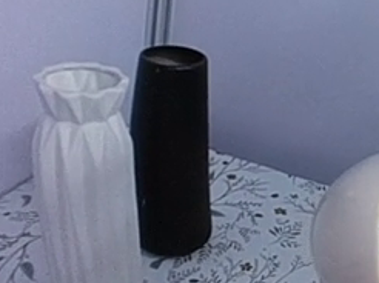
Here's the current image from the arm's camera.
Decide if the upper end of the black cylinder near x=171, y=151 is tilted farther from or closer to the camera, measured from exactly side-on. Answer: Closer to the camera.
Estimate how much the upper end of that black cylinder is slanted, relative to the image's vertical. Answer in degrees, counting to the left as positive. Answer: 0
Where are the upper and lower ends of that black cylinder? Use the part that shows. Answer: x=174, y=47 and x=175, y=256
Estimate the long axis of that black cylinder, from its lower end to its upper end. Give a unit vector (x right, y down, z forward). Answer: [0.03, -0.92, -0.39]
